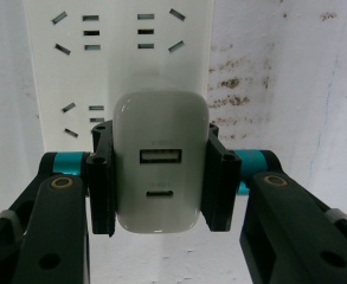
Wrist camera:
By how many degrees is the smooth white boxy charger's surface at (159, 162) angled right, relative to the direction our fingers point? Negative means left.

0

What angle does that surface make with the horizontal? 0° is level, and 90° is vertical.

5°

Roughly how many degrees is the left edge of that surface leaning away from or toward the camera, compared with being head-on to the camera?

7° toward

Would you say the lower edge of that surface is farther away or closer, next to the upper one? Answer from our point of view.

Farther away

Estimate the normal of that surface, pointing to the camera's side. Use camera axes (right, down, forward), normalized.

(0.17, 0.28, -0.95)

